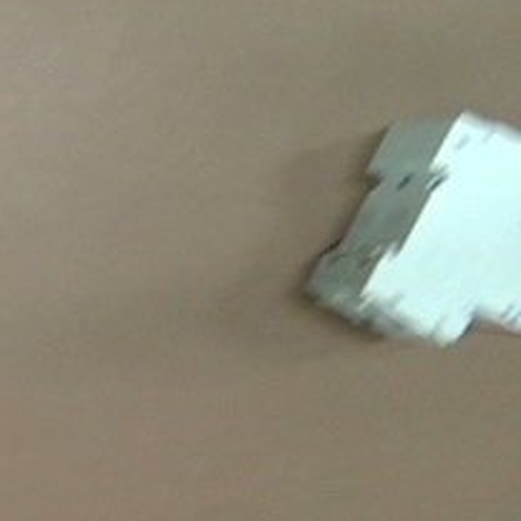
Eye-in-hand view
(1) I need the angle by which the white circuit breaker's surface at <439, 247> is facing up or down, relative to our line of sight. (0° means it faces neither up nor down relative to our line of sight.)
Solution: Down by 4°.
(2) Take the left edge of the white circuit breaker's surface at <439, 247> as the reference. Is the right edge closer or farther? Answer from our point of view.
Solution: Farther.
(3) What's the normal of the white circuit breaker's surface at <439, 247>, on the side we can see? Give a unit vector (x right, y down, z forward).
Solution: (0.51, 0.05, -0.86)
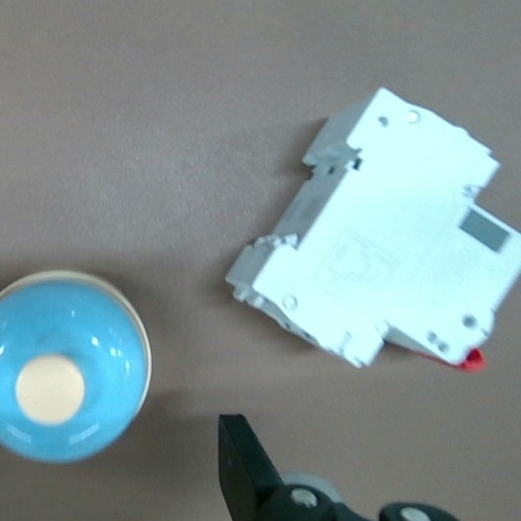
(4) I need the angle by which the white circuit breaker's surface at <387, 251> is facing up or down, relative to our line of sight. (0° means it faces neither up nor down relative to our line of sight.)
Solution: Down by 1°.
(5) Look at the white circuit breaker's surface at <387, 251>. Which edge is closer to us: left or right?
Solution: The left edge.
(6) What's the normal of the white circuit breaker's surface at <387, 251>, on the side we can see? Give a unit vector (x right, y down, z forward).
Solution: (0.29, 0.03, -0.96)
